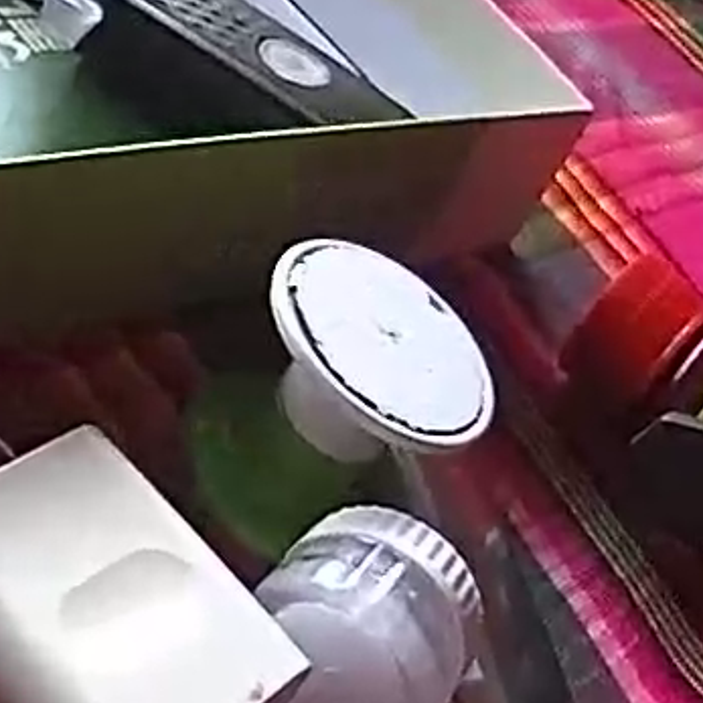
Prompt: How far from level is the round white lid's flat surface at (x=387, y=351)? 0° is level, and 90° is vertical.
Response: 5°.

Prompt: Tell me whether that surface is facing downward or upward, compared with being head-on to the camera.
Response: Upward.

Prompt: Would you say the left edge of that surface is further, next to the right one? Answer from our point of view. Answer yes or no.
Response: No.

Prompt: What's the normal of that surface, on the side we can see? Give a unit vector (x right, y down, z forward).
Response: (0.52, -0.63, -0.57)

